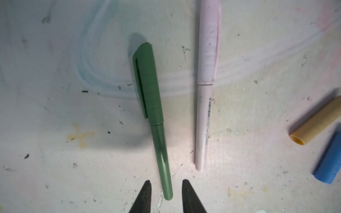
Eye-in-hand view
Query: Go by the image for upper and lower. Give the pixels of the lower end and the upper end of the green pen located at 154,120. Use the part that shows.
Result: 170,199 and 138,43
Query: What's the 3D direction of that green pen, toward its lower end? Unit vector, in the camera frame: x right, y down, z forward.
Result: [0.17, 0.96, 0.22]
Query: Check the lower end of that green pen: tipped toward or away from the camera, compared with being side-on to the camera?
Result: away
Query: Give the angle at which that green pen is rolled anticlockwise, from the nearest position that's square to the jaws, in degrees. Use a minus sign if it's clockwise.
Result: 10
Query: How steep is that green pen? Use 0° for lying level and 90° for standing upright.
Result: 1 degree
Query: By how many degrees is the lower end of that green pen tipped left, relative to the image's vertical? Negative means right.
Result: -11
